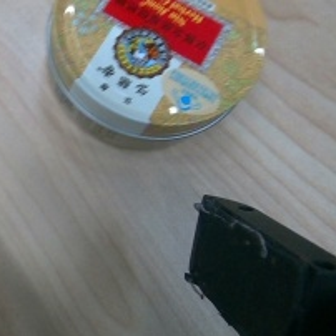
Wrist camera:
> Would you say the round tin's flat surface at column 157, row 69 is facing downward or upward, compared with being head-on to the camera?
Upward
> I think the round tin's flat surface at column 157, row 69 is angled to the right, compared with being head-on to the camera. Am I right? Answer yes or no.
Yes
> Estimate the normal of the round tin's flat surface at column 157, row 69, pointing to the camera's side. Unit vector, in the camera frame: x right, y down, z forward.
(0.38, -0.27, -0.89)
